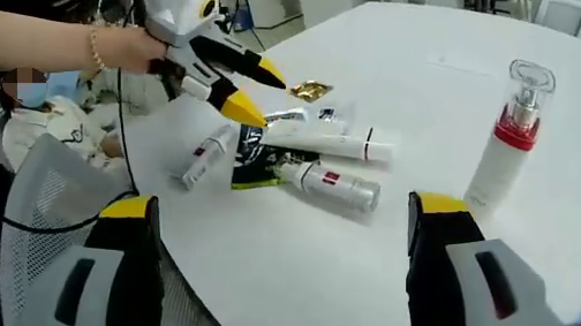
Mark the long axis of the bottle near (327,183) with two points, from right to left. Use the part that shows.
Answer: (378,200) and (276,164)
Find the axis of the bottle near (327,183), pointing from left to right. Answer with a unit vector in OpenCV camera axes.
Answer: (0.80, 0.31, -0.52)
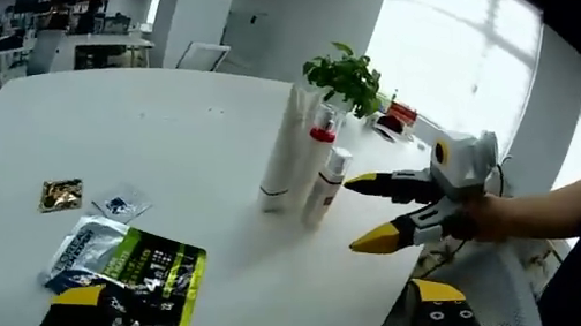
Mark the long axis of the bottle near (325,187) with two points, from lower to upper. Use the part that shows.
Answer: (305,226) and (344,148)
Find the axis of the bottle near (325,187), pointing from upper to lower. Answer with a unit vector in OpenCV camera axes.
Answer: (-0.34, 0.86, 0.38)
